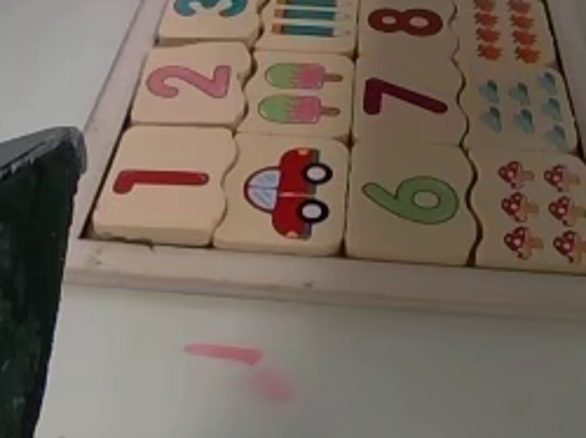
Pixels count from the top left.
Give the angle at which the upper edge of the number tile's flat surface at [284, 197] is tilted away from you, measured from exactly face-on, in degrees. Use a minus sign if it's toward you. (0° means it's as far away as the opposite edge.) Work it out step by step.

Normal (right, down, forward): (0.01, -0.71, -0.71)
Result: 46

